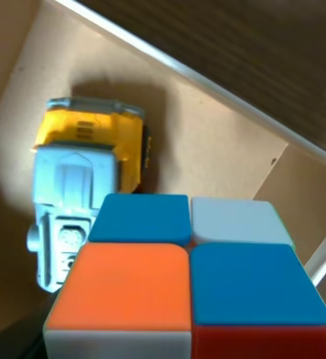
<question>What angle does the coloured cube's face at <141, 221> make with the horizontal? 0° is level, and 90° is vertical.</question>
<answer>78 deg</answer>
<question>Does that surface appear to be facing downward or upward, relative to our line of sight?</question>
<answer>upward</answer>
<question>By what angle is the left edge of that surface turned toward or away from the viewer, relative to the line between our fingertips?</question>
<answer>toward the viewer by 2 deg</answer>
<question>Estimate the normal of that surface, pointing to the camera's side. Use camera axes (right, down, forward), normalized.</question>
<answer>[0.01, -0.88, -0.48]</answer>
